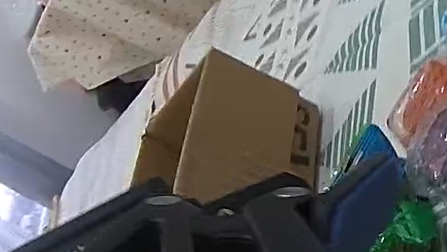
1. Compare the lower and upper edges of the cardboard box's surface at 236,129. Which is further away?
upper
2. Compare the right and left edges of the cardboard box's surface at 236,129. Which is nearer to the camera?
left
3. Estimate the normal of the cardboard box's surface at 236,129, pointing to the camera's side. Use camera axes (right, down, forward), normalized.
[0.37, -0.46, -0.81]
